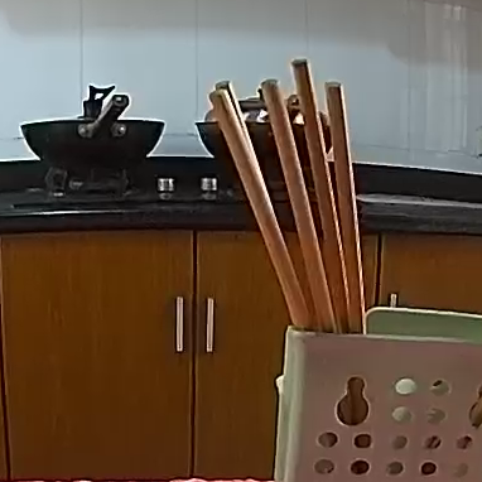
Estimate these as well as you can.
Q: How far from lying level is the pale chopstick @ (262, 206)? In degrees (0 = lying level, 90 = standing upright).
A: 62 degrees
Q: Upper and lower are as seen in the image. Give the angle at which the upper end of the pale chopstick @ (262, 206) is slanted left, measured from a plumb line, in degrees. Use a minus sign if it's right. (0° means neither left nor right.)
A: 21
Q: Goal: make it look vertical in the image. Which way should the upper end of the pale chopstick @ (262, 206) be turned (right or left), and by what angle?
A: turn it right by 20 degrees
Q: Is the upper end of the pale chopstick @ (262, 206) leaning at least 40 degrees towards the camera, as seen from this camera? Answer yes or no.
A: no
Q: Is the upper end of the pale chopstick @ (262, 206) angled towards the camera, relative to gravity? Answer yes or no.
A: yes
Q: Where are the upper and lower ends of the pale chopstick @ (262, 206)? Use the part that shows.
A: (216, 84) and (304, 330)
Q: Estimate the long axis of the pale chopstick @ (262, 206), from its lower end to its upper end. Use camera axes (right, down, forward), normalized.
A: (-0.32, -0.87, -0.38)
